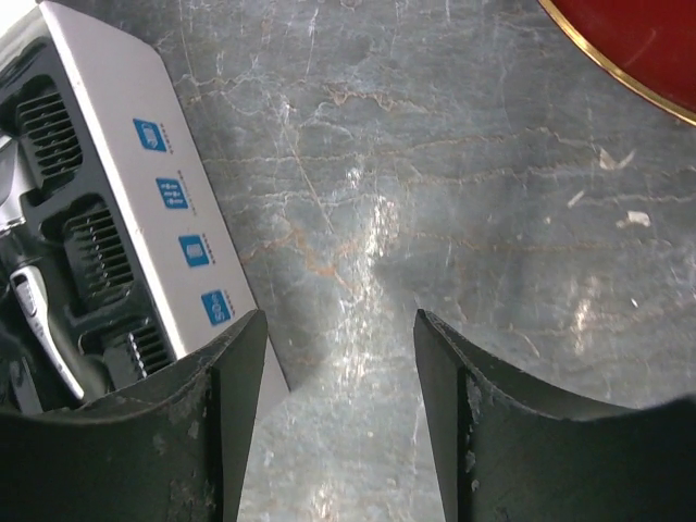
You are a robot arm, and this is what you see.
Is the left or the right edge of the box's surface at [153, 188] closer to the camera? left
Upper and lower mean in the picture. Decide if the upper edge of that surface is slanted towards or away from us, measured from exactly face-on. away
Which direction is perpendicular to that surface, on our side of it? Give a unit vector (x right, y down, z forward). [0.85, -0.32, -0.42]
